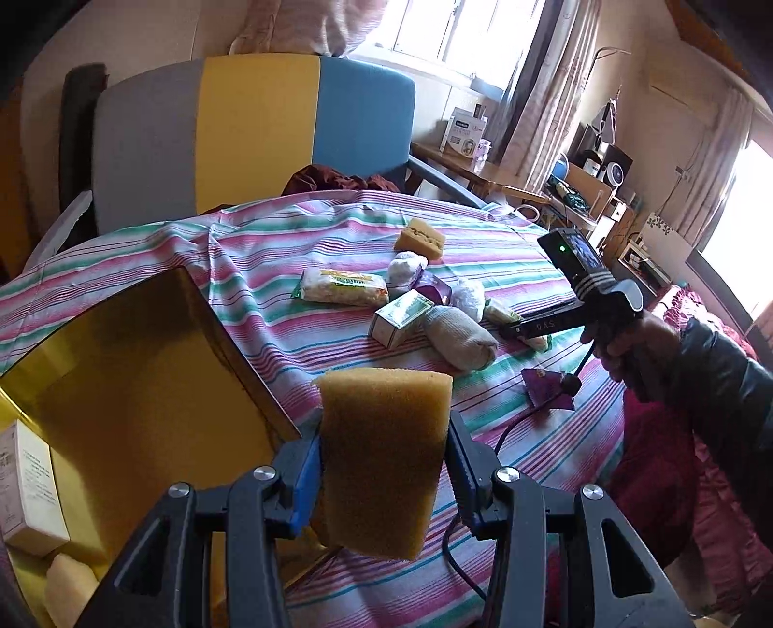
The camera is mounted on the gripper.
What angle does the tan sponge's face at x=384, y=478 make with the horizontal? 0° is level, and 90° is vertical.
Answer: 48°.
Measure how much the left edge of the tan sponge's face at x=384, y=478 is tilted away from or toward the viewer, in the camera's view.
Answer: Away by 8°.
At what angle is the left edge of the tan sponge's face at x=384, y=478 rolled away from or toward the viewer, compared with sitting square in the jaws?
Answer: Away by 8°.
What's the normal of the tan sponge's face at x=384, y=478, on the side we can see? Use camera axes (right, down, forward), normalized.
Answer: x=-0.11, y=-0.05, z=-0.99
